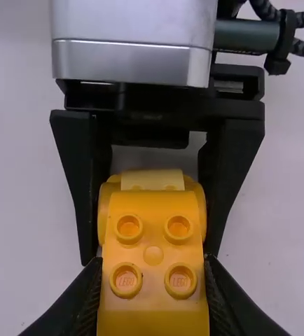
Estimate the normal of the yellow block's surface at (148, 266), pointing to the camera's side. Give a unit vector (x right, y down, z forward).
(0.00, -0.54, -0.84)
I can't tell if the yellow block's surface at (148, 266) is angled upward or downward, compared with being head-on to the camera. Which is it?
Up
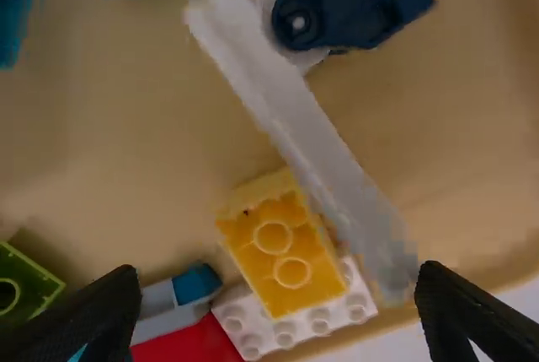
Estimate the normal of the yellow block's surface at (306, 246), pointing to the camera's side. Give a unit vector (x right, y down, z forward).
(-0.05, 0.29, -0.95)
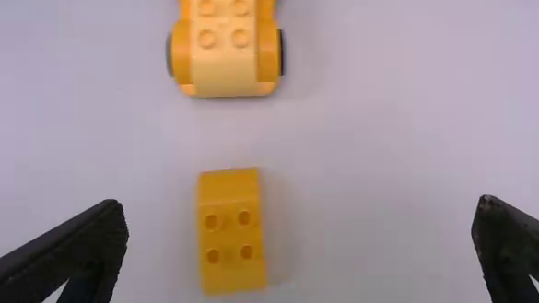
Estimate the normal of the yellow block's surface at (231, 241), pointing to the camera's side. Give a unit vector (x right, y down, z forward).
(0.08, 0.07, -0.99)
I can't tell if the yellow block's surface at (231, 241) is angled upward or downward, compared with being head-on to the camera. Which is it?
Down
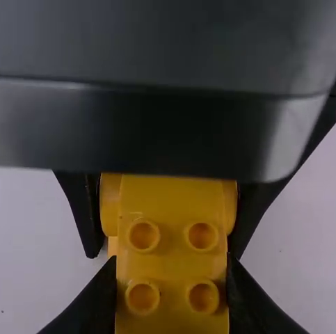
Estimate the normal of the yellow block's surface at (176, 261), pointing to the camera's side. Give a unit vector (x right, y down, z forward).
(0.04, -0.25, -0.97)
